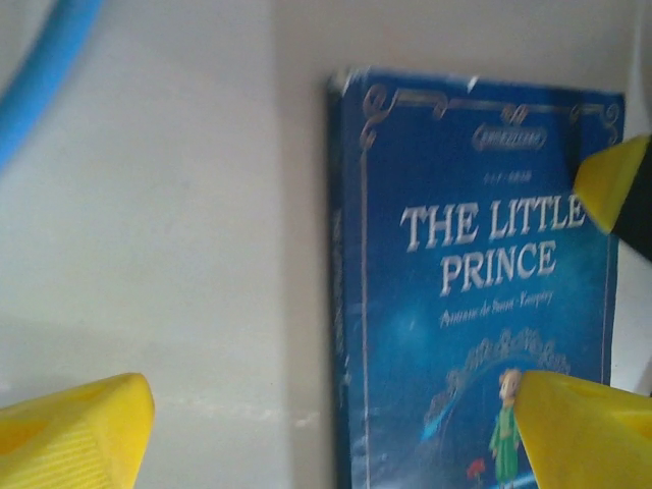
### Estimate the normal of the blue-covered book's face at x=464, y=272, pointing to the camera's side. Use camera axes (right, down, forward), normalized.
x=0.41, y=0.15, z=-0.90

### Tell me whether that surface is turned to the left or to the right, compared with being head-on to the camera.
Right

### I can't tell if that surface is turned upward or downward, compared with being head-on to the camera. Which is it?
Down

